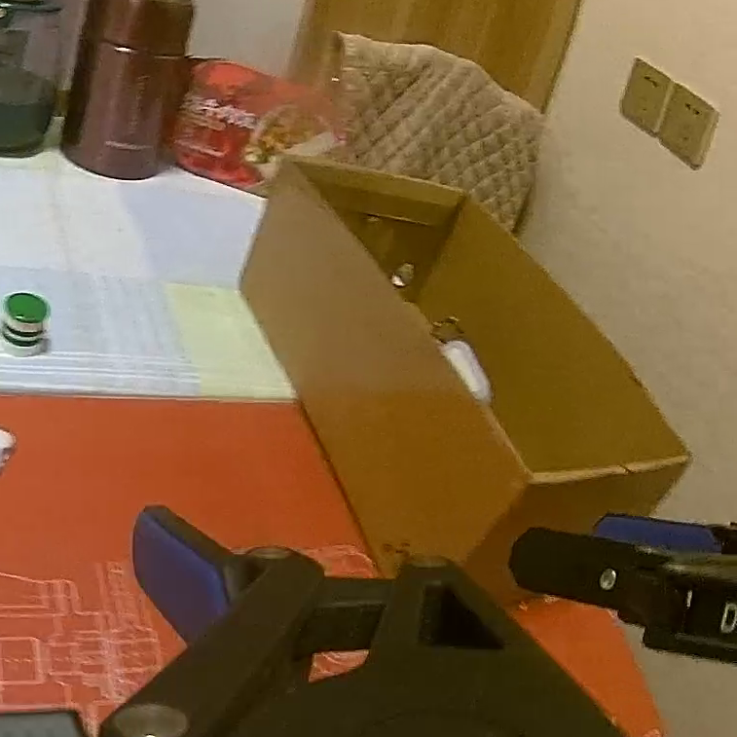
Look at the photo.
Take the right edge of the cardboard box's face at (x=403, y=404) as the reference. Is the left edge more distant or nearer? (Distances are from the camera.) More distant.
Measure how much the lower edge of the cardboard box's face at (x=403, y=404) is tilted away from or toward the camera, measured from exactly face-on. Away by 2°.
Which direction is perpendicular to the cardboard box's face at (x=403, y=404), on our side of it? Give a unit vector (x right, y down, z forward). [-0.79, 0.00, -0.61]
